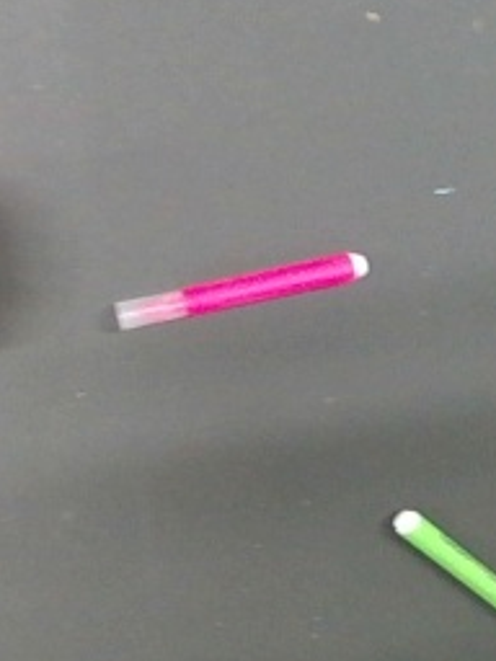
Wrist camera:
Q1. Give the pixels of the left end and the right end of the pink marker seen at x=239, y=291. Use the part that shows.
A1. x=116, y=317 and x=368, y=263

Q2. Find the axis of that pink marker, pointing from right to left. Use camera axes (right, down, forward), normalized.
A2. x=-0.96, y=0.21, z=-0.17

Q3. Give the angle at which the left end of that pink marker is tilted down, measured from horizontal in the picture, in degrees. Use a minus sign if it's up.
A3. 12

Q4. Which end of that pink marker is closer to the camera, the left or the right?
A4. The left end

